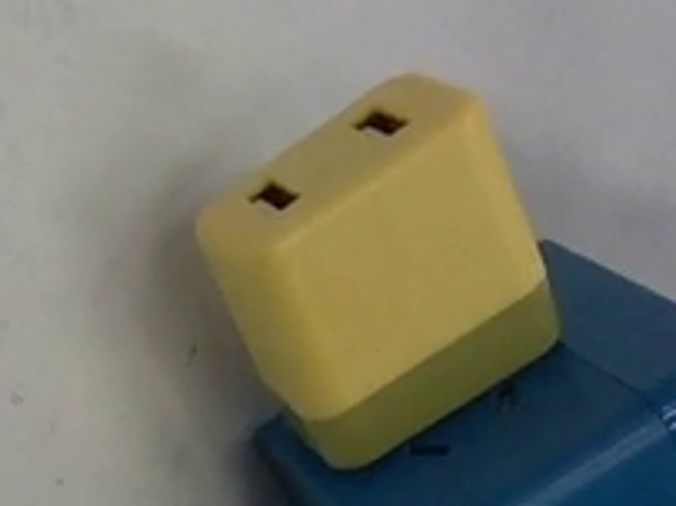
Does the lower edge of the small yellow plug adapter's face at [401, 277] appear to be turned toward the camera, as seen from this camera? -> Nope.
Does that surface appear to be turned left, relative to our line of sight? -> Nope.
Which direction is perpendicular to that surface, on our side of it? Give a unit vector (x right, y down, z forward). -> [0.43, 0.18, -0.89]
